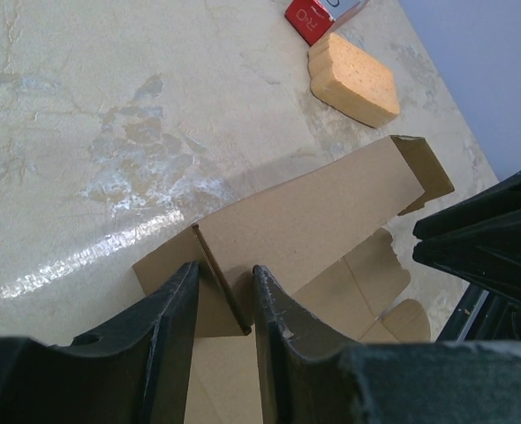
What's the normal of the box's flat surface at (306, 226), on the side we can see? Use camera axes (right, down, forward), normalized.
x=0.52, y=-0.35, z=-0.78

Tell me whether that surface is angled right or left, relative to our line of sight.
right

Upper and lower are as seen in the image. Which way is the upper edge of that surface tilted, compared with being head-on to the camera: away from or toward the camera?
away from the camera

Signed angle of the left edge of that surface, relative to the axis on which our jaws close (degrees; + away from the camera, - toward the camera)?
-28

